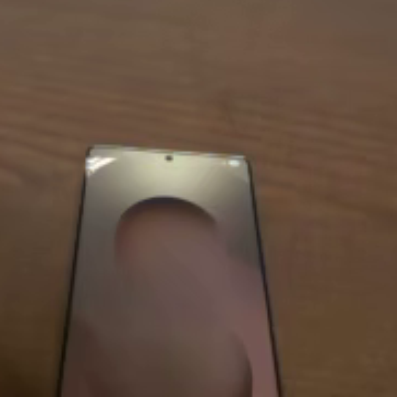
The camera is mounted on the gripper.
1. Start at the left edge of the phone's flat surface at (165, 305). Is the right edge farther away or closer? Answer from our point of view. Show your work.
Normal (right, down, forward): (0.17, -0.67, -0.73)
Result: farther away
